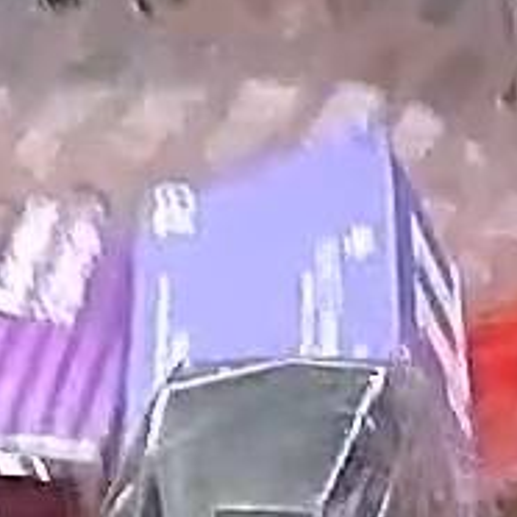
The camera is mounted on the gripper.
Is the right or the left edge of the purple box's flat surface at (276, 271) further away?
Left
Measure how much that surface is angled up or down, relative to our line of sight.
Up by 46 degrees
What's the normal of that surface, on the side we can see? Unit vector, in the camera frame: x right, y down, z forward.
[-0.32, -0.69, -0.65]
